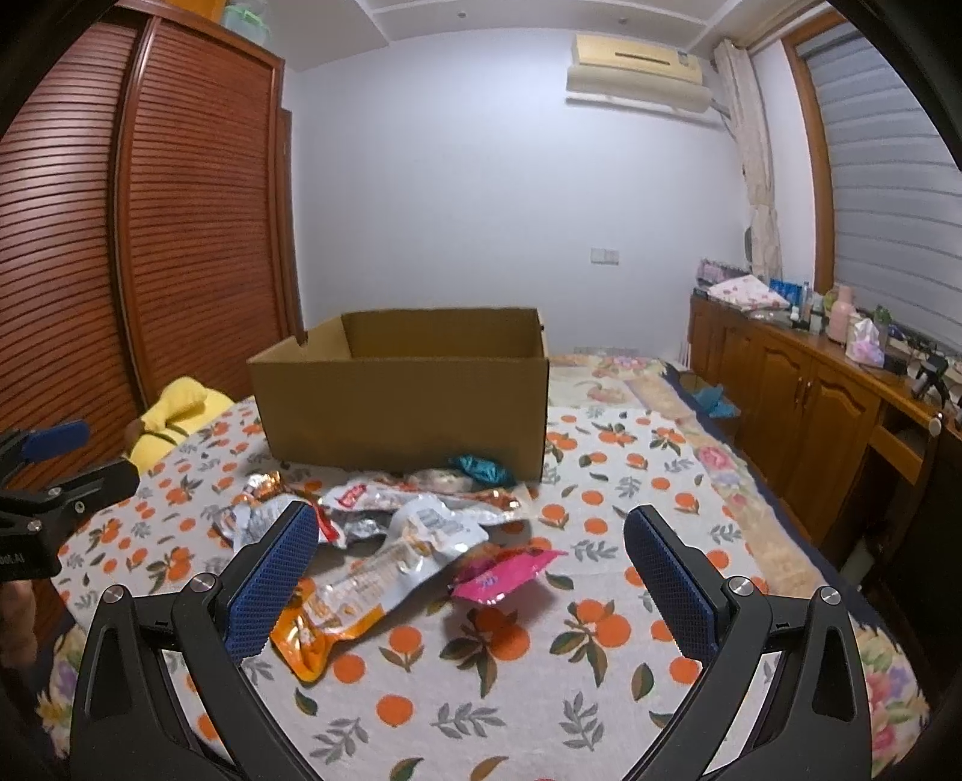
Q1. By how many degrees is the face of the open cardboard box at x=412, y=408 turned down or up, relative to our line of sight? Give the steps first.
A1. Normal (right, down, forward): [-0.11, 0.42, -0.90]
Result: 29 degrees down

